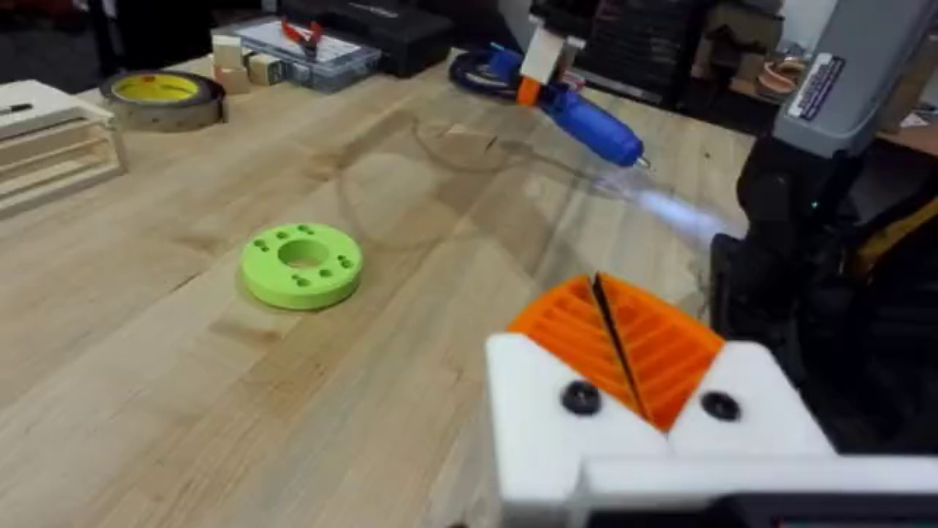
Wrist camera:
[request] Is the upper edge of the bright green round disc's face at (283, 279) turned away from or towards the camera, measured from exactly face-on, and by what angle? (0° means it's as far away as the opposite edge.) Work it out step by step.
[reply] Normal (right, down, forward): x=0.18, y=-0.77, z=-0.61
Result: away by 49 degrees
